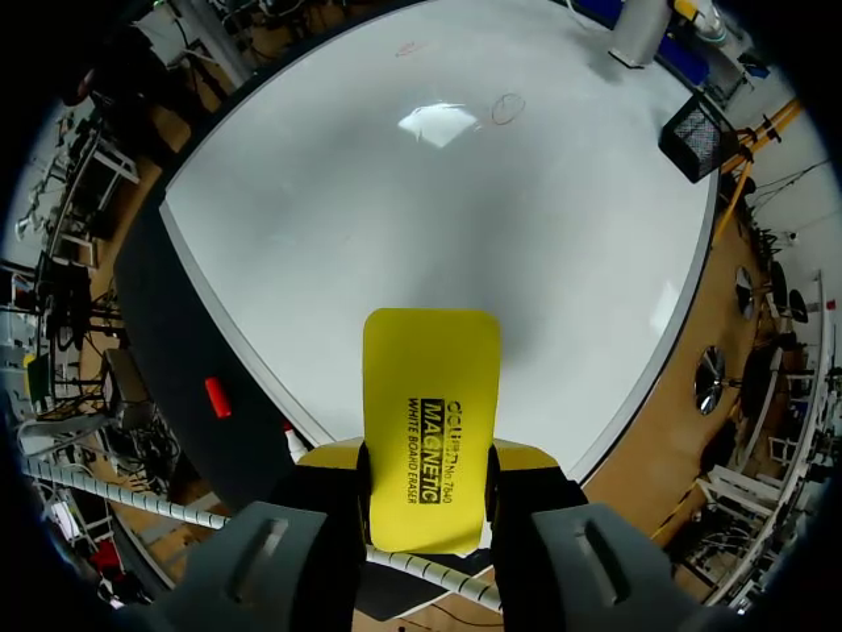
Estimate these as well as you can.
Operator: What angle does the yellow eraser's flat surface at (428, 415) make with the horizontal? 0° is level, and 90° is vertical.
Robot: 5 deg
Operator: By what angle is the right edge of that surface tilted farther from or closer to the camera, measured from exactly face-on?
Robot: Farther from the camera by 1 deg
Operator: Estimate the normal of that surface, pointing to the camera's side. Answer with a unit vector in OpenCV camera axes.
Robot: [-0.01, -0.15, -0.99]
